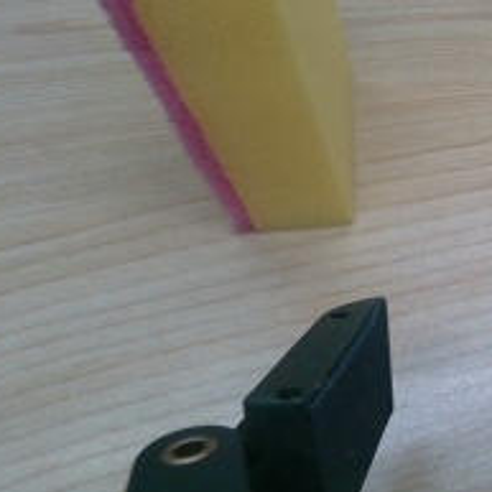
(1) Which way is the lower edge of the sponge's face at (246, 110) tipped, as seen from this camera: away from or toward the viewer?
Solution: Away
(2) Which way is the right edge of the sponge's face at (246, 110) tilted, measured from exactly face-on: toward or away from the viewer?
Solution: Toward
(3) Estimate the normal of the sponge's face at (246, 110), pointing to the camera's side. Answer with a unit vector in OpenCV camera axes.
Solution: [-0.11, 0.78, -0.62]
